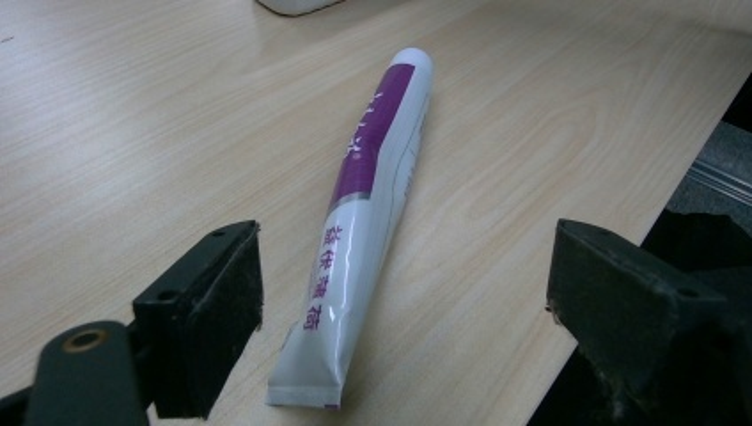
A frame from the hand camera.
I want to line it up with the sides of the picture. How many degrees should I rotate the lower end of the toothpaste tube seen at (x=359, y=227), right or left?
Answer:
turn it 18 degrees right
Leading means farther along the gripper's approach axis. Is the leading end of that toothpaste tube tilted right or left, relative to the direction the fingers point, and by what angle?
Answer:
15 degrees right
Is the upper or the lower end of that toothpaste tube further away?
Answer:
the upper end
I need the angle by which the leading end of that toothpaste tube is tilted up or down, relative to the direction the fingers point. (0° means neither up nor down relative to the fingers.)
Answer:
33 degrees up
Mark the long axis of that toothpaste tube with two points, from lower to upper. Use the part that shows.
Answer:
(x=299, y=413) and (x=417, y=49)
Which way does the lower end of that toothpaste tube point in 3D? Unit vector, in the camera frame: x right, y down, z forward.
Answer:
[-0.23, 0.76, -0.61]
